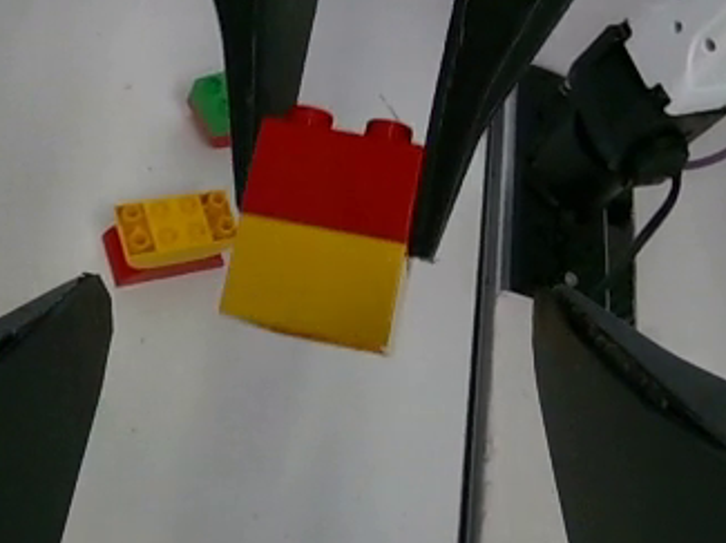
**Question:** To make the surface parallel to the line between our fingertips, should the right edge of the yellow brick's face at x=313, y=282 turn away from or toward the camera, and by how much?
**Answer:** Turn it 3° away from the camera

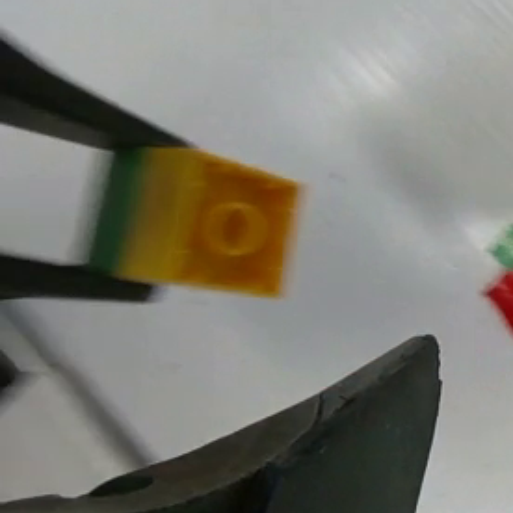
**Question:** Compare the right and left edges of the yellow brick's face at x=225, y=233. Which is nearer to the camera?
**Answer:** Left

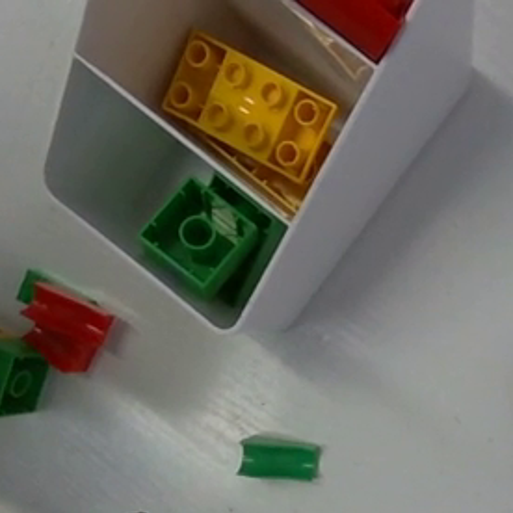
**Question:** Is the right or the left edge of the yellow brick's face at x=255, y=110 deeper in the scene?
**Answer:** Left

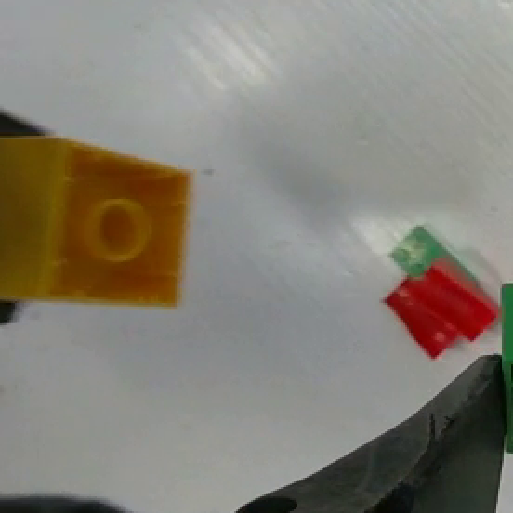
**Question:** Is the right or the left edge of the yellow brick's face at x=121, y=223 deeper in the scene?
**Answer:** Right

